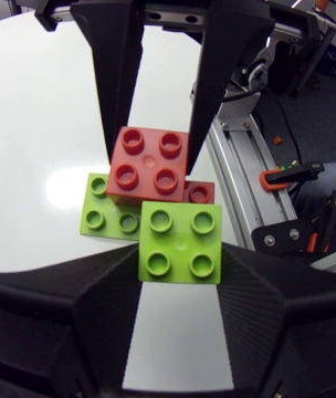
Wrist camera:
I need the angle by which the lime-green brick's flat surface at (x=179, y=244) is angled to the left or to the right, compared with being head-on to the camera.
To the right by 4°.
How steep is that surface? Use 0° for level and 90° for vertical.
16°.
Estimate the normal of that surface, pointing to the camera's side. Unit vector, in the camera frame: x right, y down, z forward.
x=0.02, y=-0.23, z=-0.97
